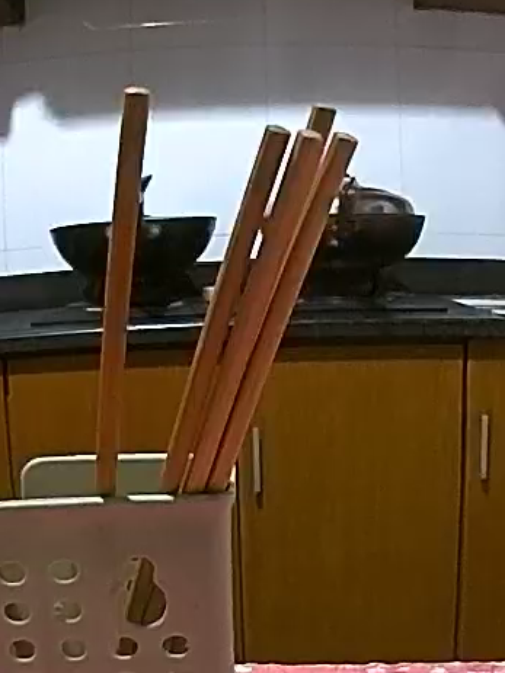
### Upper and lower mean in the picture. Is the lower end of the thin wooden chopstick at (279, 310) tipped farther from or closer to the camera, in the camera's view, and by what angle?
24° farther

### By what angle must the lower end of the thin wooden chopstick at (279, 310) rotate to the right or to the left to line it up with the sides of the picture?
turn it 20° right

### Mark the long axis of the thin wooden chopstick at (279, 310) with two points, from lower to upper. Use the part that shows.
(215, 489) and (346, 134)

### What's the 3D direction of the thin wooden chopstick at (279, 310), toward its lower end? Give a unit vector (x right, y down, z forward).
[-0.30, 0.86, 0.42]

